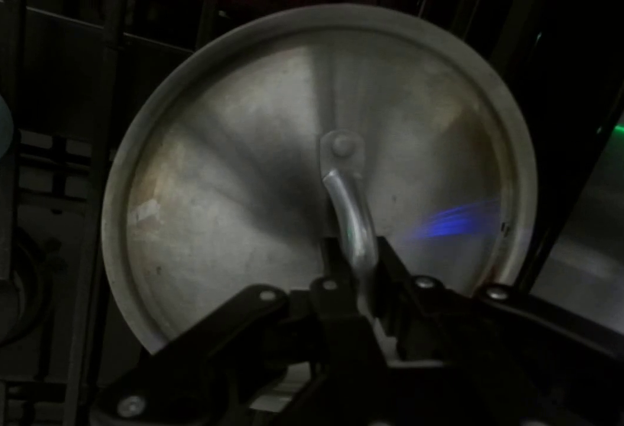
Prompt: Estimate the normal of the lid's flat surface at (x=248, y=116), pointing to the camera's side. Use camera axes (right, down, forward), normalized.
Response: (0.19, 0.32, -0.93)

